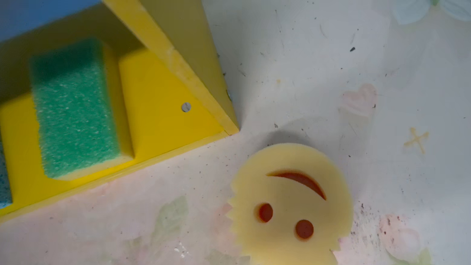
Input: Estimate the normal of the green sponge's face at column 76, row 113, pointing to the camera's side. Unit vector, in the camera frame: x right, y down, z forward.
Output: (-0.29, -0.33, -0.90)
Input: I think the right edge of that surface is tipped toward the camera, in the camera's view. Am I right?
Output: Yes.
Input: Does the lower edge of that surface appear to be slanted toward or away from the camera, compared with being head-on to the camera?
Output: Toward.
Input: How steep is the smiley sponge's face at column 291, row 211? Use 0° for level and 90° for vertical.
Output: 2 degrees.
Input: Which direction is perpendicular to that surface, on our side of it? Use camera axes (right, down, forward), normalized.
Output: (-0.35, -0.33, -0.88)
